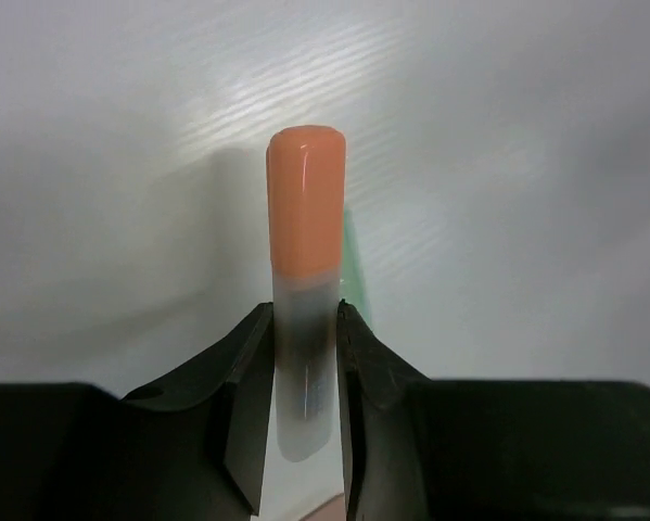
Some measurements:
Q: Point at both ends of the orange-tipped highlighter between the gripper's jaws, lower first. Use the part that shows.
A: 305,460 and 305,126
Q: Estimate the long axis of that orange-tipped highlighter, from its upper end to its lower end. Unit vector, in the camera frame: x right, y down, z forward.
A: [-0.02, 0.92, 0.39]
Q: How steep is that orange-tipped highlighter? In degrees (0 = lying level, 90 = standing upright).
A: 8 degrees
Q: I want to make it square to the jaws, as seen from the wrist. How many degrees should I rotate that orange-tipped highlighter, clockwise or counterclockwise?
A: turn it CCW by 2 degrees
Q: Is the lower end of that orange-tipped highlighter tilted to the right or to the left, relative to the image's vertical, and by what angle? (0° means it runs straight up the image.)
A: 0 degrees
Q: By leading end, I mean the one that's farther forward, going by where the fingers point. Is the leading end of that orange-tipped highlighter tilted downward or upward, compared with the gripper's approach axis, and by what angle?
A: up by 63 degrees
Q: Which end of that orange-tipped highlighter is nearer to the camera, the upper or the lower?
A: upper
